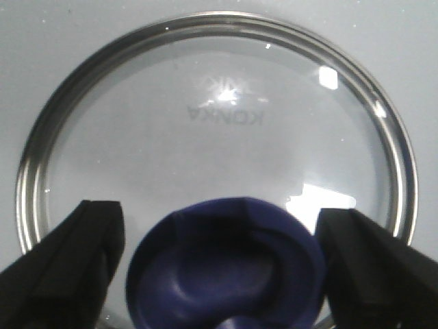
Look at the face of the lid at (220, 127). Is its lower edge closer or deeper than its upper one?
deeper
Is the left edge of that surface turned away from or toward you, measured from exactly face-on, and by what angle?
toward by 2°
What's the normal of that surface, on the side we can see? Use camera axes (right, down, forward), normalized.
x=0.04, y=0.25, z=-0.97
